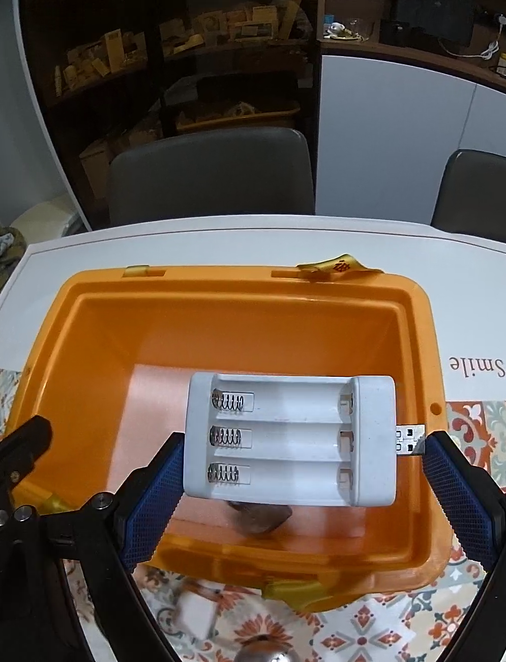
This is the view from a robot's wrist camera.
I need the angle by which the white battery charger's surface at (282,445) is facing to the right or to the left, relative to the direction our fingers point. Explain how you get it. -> Normal (right, down, forward): x=-0.12, y=-0.43, z=-0.89
Fingers: x=0.17, y=-0.19, z=0.97
Result: 3° to the right
